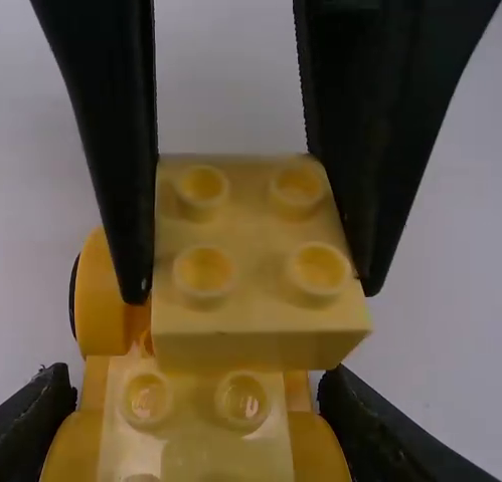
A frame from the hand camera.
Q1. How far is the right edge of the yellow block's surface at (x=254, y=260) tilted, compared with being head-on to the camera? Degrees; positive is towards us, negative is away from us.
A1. -7

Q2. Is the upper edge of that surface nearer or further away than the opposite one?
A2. further away

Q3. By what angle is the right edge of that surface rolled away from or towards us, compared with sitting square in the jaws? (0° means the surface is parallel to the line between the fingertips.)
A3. 2 degrees towards us

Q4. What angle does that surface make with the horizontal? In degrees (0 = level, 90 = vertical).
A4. 7 degrees

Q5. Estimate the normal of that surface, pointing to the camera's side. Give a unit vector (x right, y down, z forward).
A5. (0.11, -0.45, -0.89)

